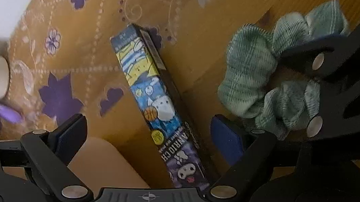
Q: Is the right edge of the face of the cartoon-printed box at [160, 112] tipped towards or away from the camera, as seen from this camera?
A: Towards.
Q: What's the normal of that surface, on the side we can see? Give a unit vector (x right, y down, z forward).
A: (-0.40, 0.02, -0.92)
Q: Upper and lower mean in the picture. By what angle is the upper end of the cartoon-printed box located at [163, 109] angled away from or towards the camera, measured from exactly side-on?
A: 11 degrees away.
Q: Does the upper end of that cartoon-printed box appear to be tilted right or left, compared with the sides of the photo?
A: Left.
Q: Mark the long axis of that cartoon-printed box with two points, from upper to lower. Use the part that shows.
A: [125, 26] and [201, 191]
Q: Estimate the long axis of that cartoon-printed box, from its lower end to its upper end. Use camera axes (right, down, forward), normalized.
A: (-0.43, -0.89, 0.16)
